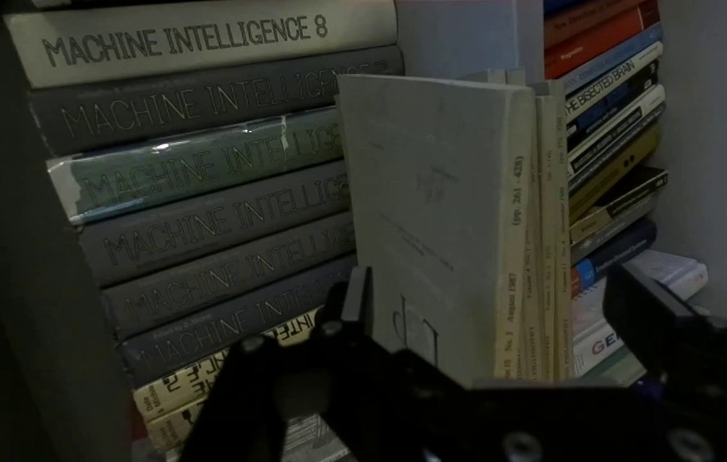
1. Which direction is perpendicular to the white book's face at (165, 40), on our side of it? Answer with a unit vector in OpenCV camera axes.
(0.44, 0.22, -0.87)
